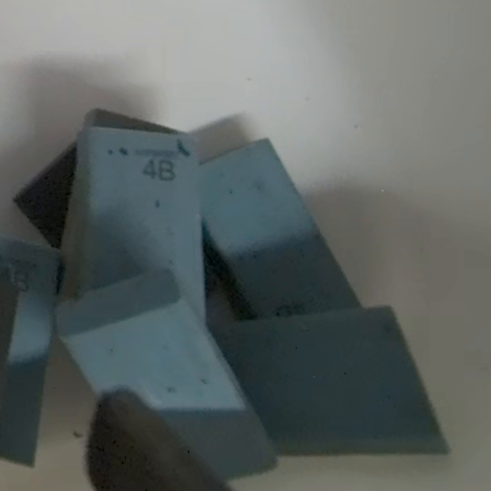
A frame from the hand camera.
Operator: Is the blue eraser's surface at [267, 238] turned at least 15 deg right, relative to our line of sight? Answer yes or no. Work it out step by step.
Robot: Normal (right, down, forward): (0.46, -0.06, -0.88)
Result: Yes
